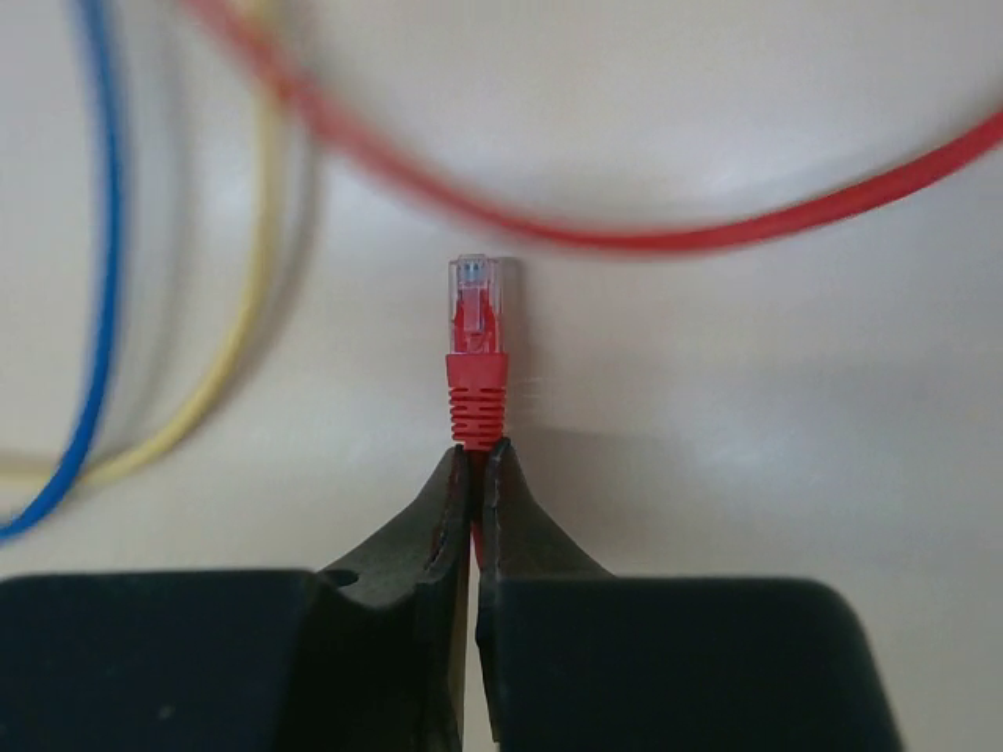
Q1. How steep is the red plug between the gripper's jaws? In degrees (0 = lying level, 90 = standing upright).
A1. 15 degrees

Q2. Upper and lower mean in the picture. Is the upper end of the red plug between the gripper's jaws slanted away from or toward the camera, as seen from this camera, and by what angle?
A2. away from the camera by 5 degrees

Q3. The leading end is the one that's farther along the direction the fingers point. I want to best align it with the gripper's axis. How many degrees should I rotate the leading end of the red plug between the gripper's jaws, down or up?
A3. turn it down by 37 degrees

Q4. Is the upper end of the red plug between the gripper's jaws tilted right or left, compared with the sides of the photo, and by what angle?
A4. left by 2 degrees

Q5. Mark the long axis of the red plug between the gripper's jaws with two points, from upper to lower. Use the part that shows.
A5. (474, 256) and (480, 450)

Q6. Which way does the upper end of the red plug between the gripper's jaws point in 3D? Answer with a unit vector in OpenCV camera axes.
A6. [-0.03, -1.00, 0.05]

